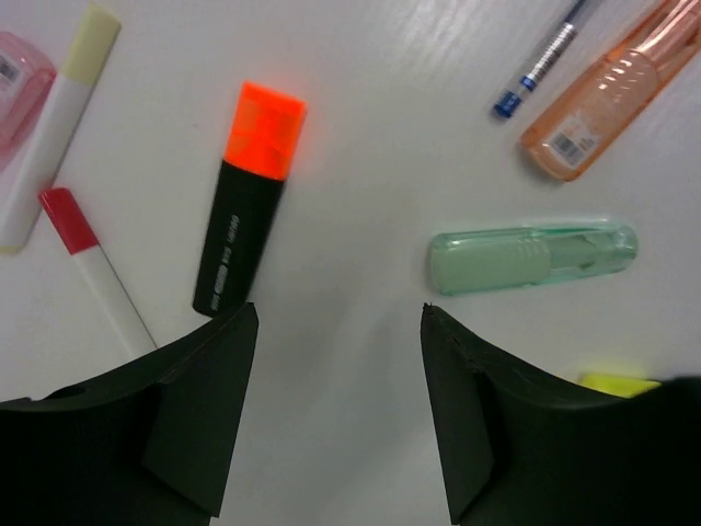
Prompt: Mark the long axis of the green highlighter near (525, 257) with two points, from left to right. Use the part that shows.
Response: (430, 269) and (637, 244)

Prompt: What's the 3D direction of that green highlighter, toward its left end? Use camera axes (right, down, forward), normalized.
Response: (-0.99, 0.12, 0.12)

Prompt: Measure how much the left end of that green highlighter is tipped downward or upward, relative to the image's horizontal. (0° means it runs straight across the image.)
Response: 7° downward.

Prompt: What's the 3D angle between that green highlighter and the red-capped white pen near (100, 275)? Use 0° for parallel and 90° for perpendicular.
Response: 80°.

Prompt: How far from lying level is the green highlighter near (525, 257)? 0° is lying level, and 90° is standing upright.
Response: 1°.

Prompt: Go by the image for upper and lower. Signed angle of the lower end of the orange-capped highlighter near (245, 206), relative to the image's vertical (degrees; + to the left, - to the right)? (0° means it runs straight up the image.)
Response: 16

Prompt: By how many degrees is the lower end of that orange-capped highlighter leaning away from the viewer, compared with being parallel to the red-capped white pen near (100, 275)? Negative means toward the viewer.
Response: 10

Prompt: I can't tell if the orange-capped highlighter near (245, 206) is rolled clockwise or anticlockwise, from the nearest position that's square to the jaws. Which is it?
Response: Clockwise.

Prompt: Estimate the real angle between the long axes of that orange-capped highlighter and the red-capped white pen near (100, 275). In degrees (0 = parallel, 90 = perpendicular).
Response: 38°.

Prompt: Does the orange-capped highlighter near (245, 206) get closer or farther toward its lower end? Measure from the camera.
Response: Farther.

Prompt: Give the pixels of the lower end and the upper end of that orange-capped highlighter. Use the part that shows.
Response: (213, 316) and (278, 92)

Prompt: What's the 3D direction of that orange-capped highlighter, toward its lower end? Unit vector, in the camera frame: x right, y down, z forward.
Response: (-0.34, 0.88, 0.32)

